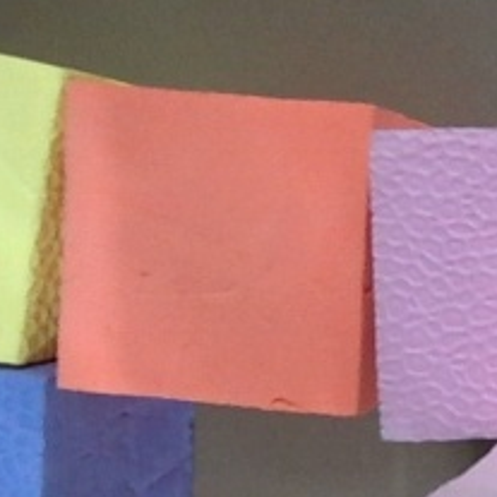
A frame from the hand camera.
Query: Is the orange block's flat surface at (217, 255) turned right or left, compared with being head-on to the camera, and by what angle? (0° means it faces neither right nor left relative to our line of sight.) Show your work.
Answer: Normal (right, down, forward): x=-0.42, y=0.02, z=-0.91
Result: 26° left
